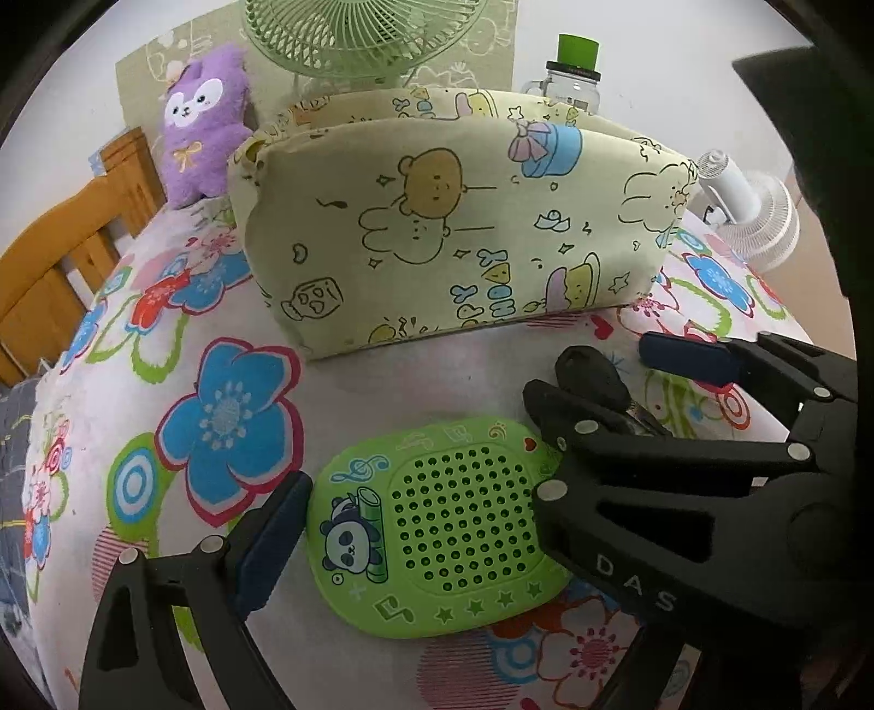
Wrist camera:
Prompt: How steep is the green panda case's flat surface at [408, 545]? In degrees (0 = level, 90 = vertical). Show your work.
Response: Normal (right, down, forward): (0.01, -0.65, -0.76)
Up: (0.01, -0.64, -0.77)
Result: 1°

